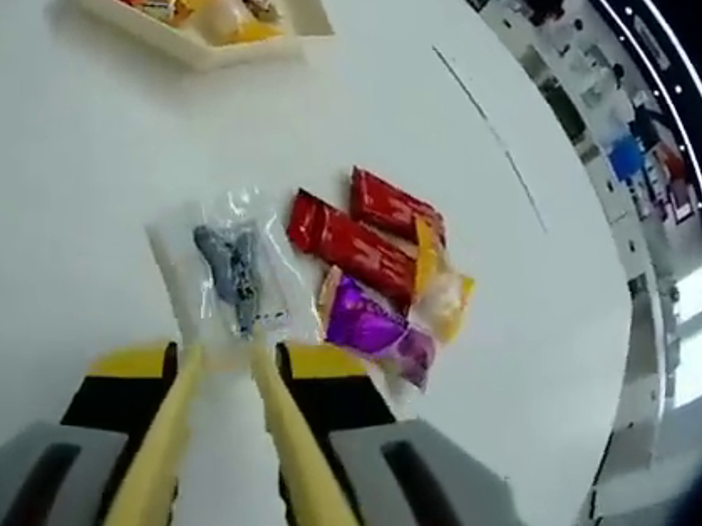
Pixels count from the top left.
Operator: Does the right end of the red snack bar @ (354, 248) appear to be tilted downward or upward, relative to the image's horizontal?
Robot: downward
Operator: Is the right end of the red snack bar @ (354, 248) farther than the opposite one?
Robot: yes
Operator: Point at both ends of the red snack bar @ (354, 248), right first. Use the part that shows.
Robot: (421, 286) and (287, 211)
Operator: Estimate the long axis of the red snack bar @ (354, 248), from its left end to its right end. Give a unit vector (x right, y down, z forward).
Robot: x=0.81, y=0.44, z=0.38
